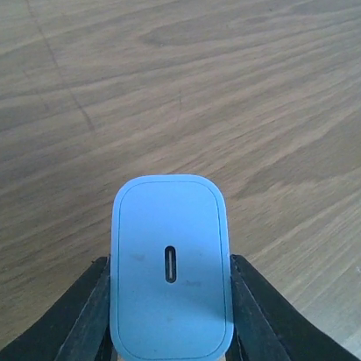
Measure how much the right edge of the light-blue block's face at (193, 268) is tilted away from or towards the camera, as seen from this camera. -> 8 deg away from the camera.
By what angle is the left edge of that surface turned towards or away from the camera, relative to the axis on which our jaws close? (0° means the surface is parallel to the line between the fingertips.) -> 5 deg towards the camera.
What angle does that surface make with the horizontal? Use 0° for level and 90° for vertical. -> 17 deg.
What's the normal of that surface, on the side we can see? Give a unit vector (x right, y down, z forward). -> [0.11, -0.23, -0.97]
